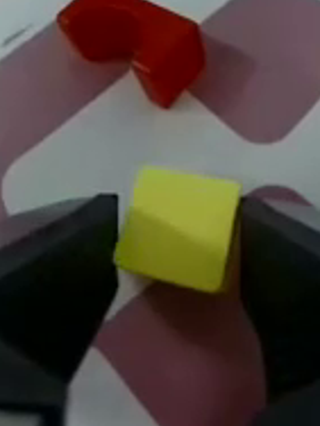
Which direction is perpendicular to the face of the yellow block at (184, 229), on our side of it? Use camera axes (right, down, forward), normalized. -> (-0.20, -0.14, -0.97)
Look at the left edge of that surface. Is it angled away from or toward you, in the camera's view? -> away
